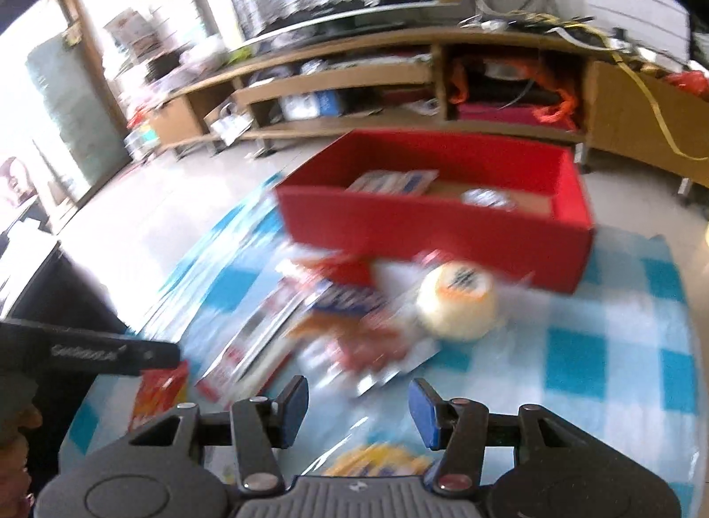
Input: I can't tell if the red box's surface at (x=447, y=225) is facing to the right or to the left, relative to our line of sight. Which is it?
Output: To the left.
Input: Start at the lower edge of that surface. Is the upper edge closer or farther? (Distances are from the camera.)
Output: Closer.
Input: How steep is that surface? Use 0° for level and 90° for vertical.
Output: 83°.
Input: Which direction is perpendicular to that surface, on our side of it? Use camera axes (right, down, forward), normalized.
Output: [-0.42, 0.61, -0.67]
